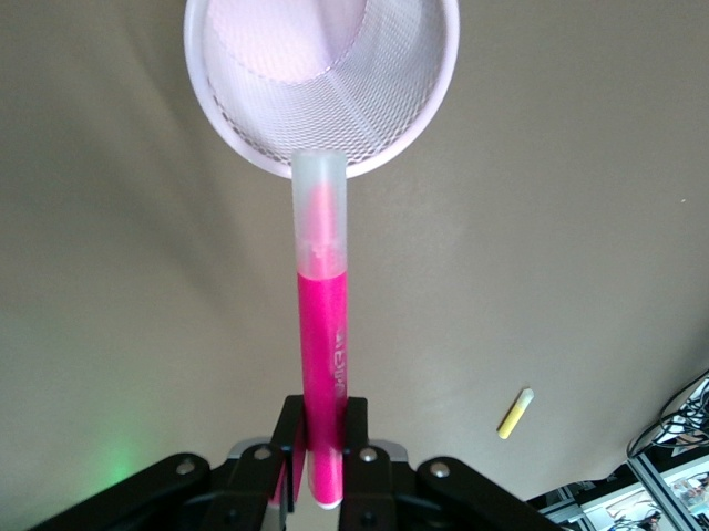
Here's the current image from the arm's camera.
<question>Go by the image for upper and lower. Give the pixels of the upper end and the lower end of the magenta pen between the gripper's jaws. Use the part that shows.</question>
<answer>(319, 150) and (328, 508)</answer>
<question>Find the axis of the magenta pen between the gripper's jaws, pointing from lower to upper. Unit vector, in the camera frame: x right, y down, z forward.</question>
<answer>x=0.00, y=-0.95, z=-0.31</answer>
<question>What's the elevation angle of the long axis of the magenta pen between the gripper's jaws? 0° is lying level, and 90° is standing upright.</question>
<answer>24°</answer>
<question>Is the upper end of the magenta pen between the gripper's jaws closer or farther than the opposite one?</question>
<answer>closer</answer>
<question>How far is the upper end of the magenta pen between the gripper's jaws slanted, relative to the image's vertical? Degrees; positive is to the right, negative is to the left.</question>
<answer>-1</answer>
